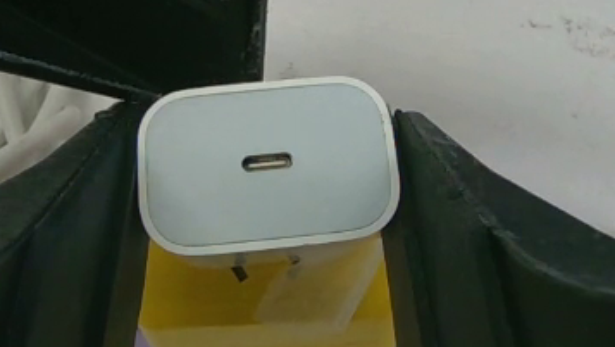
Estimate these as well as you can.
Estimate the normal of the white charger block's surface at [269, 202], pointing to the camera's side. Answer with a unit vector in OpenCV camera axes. x=0.05, y=-0.16, z=-0.99
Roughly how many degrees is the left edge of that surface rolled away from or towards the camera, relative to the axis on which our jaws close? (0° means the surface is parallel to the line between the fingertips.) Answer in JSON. {"direction": "towards", "degrees": 1}
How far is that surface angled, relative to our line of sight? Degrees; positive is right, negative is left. 0
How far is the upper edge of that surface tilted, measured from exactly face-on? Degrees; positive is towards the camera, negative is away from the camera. -7
